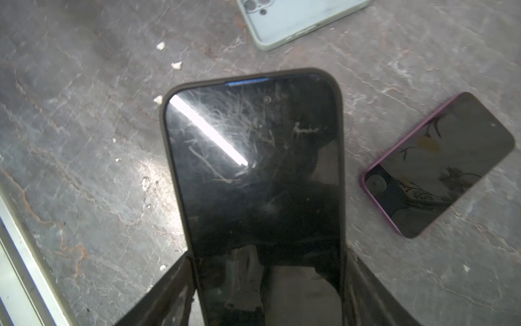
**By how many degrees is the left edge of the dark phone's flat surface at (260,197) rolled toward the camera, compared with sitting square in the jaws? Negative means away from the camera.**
-1

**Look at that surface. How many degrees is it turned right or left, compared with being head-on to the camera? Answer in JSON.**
{"direction": "left", "degrees": 2}

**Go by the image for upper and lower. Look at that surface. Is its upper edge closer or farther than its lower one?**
Closer

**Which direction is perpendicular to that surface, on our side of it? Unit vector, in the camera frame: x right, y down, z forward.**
(-0.04, 0.20, -0.98)

